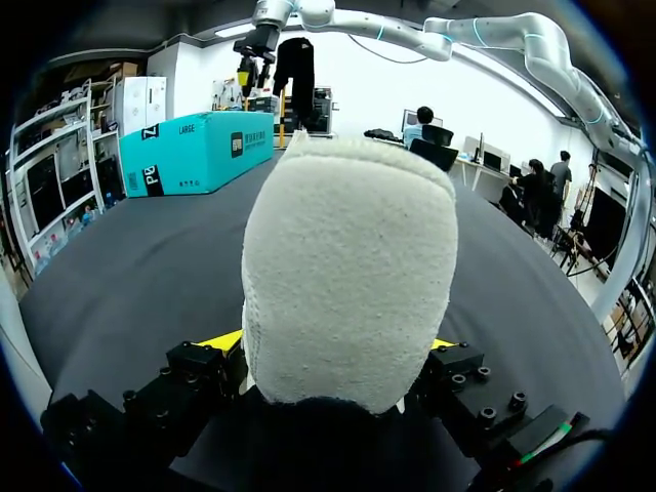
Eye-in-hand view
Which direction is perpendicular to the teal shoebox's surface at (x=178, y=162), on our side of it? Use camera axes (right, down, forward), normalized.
x=-0.05, y=0.55, z=-0.83

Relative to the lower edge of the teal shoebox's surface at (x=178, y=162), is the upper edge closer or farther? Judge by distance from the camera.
Closer

